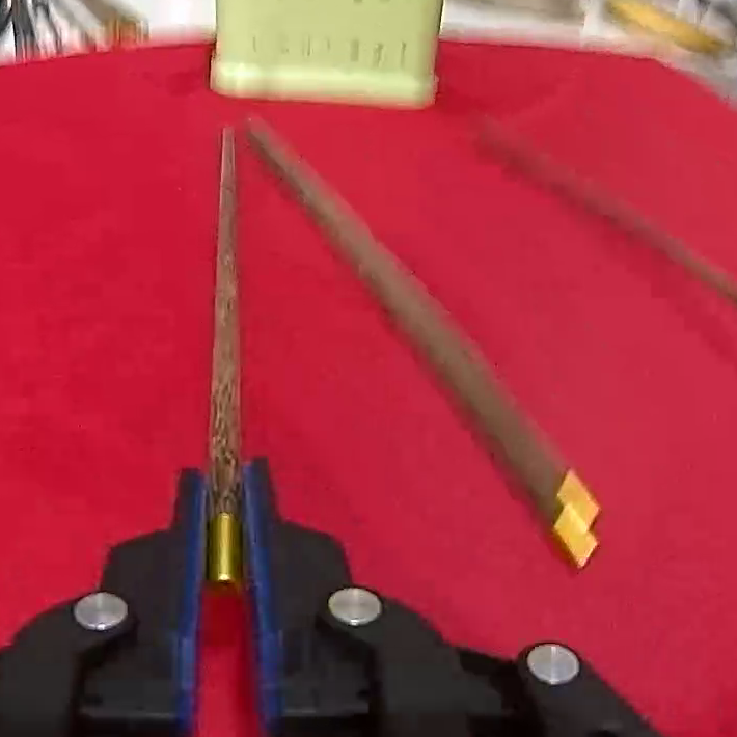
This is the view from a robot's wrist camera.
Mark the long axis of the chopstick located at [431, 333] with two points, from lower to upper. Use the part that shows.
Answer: [596, 555] and [248, 123]
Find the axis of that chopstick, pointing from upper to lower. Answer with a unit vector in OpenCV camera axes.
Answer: [0.49, 0.69, -0.54]
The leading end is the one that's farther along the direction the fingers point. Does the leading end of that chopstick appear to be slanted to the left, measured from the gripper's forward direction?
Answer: Yes
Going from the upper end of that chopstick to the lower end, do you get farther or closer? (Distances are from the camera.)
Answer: Closer
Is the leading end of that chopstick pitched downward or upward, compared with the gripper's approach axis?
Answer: Upward
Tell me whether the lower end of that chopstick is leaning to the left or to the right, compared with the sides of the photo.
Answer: To the right
